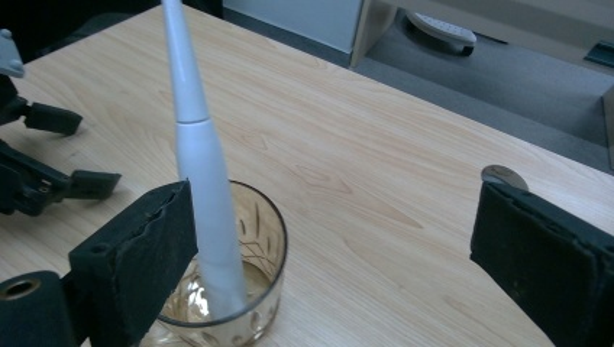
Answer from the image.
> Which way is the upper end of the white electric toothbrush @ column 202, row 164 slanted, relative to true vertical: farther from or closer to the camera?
Farther from the camera
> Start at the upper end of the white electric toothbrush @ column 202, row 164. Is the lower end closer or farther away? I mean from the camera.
Farther away
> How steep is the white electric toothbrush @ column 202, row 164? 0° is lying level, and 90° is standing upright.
58°
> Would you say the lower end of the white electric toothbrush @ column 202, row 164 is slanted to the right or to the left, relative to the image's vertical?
To the right
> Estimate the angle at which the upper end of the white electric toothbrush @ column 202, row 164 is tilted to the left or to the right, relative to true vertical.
4° to the right
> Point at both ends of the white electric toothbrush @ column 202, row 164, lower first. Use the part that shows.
column 232, row 314 and column 171, row 0
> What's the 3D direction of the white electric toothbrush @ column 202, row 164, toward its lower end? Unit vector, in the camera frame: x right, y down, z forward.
x=0.07, y=0.93, z=0.36
